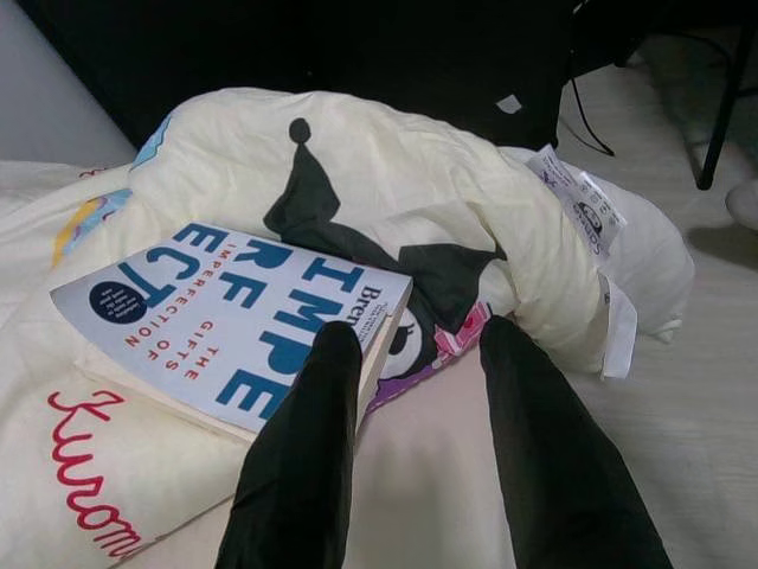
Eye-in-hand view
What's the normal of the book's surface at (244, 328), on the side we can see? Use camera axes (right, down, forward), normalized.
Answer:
(-0.04, -0.66, -0.75)
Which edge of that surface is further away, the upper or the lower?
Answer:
Upper
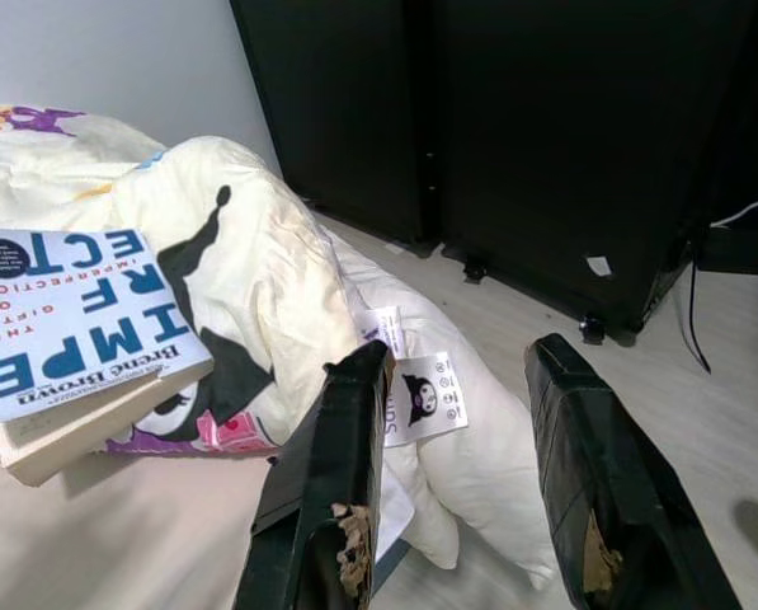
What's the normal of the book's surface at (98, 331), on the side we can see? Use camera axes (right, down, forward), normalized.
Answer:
(0.07, -0.72, -0.69)
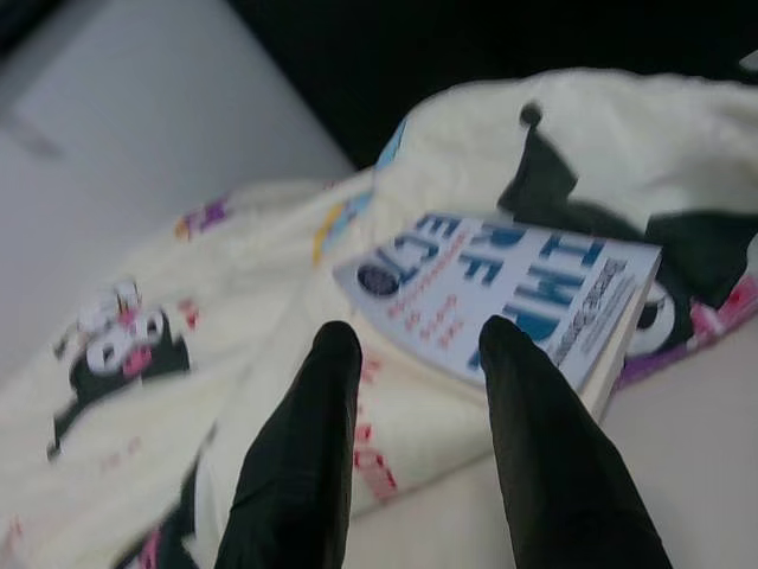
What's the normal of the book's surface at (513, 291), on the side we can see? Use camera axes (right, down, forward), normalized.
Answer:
(-0.35, -0.67, -0.66)
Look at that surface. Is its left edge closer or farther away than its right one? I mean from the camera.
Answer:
Farther away
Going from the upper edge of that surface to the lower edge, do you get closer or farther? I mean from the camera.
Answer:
Closer
